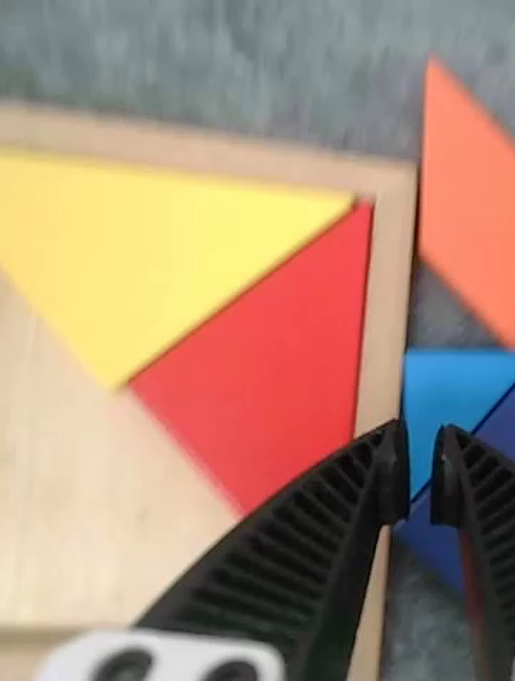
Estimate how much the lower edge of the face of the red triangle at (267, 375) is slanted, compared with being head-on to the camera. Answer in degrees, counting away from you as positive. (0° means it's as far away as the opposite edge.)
-5
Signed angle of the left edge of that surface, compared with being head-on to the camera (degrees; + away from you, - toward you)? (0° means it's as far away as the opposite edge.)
5
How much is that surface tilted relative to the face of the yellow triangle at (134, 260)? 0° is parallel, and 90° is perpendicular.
2 degrees.
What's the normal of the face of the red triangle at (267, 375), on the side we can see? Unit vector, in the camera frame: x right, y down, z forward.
[-0.10, -0.15, -0.98]
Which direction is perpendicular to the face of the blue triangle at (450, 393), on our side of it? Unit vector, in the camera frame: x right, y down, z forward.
[-0.11, -0.06, -0.99]
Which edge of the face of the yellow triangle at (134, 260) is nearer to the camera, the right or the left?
The right edge.
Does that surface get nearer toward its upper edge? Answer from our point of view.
Nope.
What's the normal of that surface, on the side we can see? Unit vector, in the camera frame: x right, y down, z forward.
[-0.14, -0.16, -0.98]
